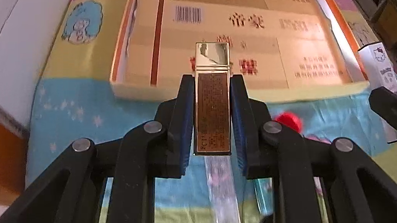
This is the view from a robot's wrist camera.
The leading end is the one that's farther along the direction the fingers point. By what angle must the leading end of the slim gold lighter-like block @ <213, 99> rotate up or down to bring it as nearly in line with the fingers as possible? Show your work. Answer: Ends: upper <213, 41>; lower <212, 156>
Axis, lower to upper (right, down, forward): x=0.03, y=-0.99, z=0.16
Fingers: x=0.05, y=-0.61, z=0.79
Result: Turn it down by 43°.
